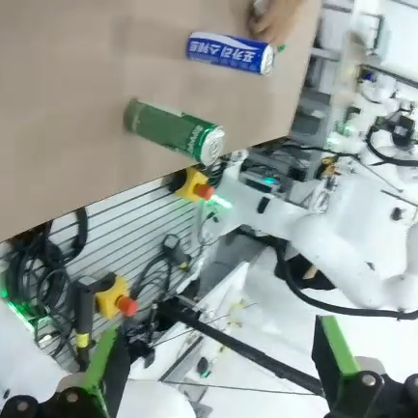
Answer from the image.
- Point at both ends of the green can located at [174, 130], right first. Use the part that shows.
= [223, 148] and [124, 114]
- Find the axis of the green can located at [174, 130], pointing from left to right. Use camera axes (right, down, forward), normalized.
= (0.85, 0.39, -0.37)
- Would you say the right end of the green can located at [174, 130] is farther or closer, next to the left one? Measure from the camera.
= Closer
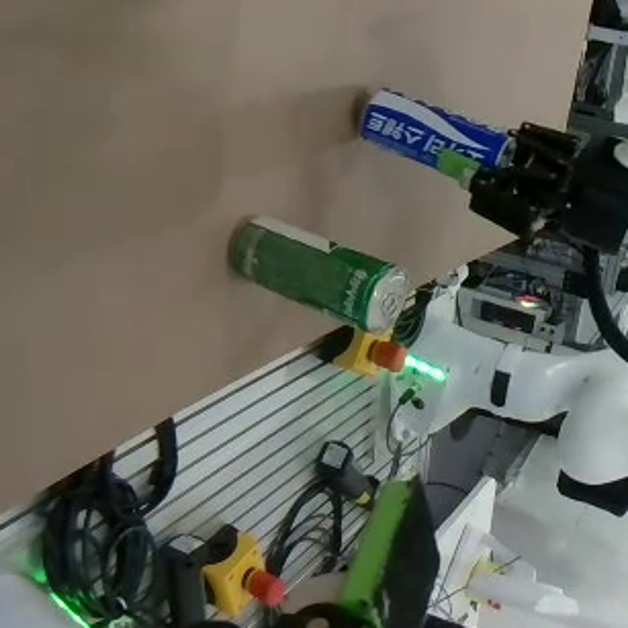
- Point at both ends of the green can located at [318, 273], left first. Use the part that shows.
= [233, 237] and [402, 308]
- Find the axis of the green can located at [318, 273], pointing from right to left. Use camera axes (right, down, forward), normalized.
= (-0.79, -0.34, 0.52)
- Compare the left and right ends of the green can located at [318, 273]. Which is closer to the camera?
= The right end
